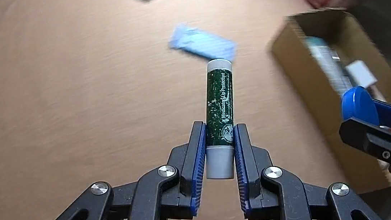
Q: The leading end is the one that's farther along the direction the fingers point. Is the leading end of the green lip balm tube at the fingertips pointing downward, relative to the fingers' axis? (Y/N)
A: N
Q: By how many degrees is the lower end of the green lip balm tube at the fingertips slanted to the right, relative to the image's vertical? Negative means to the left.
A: -1
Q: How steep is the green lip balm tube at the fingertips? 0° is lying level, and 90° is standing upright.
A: 1°.
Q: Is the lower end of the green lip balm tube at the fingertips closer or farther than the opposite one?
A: Closer.
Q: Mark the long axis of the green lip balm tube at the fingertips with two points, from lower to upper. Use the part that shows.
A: (218, 179) and (220, 58)
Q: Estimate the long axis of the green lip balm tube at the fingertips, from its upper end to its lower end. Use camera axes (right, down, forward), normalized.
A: (-0.06, 0.91, -0.42)
